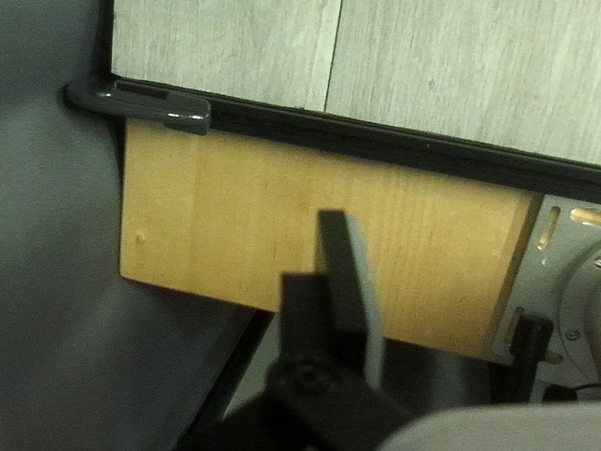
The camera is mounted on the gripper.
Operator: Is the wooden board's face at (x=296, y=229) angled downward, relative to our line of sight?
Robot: Yes
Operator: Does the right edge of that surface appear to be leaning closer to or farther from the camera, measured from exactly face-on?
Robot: Closer to the camera
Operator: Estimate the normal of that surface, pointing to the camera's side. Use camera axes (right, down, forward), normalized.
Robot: (-0.22, 0.34, -0.91)
